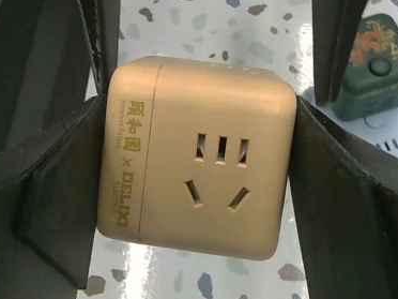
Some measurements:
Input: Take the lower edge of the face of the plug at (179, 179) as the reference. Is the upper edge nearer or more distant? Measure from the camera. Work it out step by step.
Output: Normal (right, down, forward): [-0.07, 0.25, -0.97]
Result: nearer
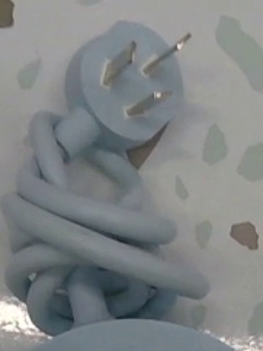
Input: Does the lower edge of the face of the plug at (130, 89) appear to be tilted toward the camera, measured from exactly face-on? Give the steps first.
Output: Normal (right, down, forward): [0.45, -0.40, -0.80]
Result: yes
